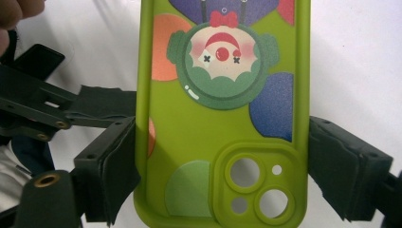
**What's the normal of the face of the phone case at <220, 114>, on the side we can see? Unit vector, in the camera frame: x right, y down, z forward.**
[-0.05, 0.02, -1.00]

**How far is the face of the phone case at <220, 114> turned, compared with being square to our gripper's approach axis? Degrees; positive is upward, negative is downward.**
17

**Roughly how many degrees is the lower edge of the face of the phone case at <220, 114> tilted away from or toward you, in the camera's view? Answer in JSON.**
{"direction": "away", "degrees": 1}

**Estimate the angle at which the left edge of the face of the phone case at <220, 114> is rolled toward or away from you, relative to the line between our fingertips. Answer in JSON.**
{"direction": "away", "degrees": 3}

